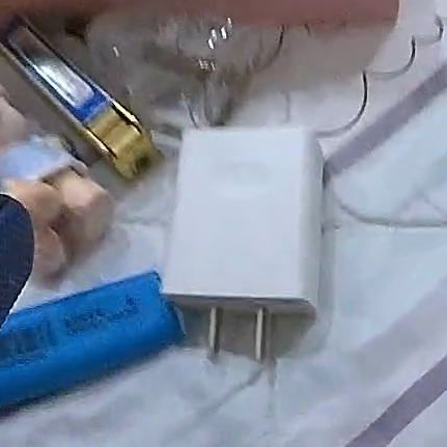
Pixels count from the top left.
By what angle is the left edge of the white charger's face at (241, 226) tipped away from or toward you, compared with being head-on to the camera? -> away from me by 13°
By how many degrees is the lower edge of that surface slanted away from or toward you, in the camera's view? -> toward me by 21°
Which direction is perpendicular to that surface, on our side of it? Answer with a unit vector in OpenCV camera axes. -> (-0.23, -0.35, -0.91)
